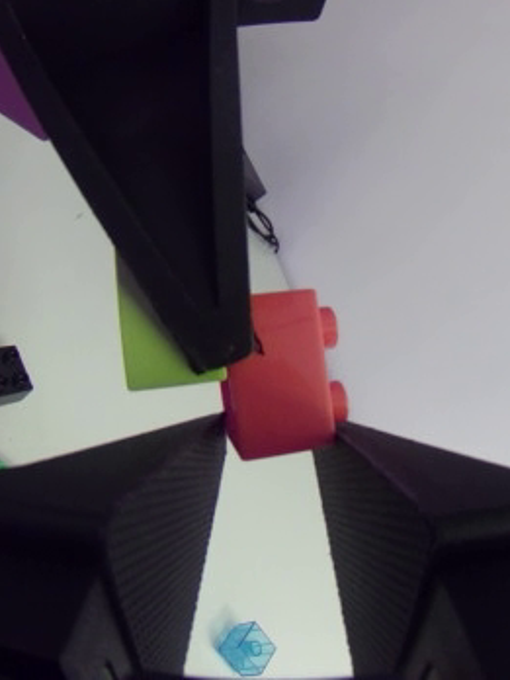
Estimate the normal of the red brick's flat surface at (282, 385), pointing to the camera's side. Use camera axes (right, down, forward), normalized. x=0.03, y=0.13, z=-0.99
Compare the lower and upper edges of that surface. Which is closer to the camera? the upper edge
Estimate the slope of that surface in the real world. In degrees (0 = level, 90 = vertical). 69°
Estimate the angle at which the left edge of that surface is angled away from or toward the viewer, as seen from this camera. 5° toward the viewer
